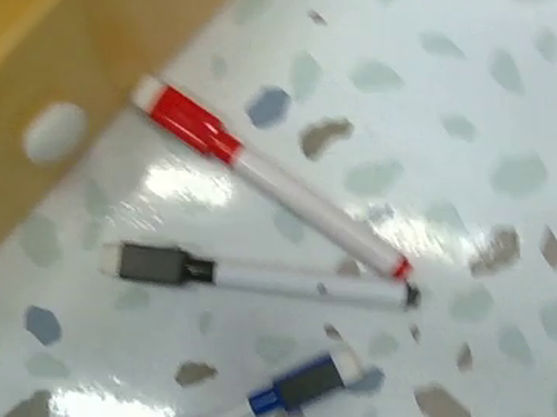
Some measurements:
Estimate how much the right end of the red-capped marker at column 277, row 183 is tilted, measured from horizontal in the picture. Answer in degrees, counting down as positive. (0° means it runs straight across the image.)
35
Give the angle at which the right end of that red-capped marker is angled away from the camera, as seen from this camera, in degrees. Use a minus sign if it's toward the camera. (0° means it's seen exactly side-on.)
-2
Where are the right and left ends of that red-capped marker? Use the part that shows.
column 409, row 276 and column 137, row 86
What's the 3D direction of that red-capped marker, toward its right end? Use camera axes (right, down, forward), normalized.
[0.83, 0.56, -0.01]
